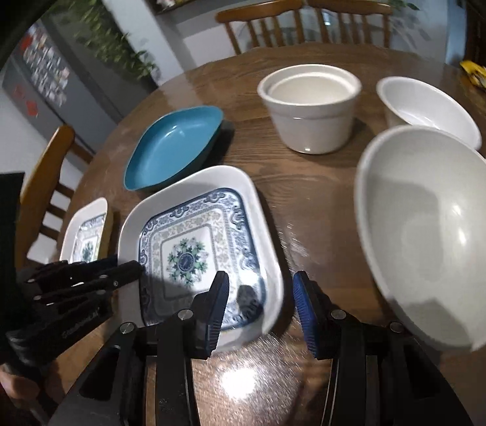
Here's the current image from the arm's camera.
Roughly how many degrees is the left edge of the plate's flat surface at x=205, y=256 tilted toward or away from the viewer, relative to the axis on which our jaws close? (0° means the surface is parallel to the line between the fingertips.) 15° away
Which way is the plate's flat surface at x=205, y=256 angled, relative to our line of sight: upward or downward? up
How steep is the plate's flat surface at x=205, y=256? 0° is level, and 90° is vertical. 2°
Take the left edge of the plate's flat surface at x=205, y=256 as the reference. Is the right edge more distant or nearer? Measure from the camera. nearer
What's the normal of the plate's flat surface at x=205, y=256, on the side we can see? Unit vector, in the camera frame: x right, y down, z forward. [-0.32, -0.42, -0.85]
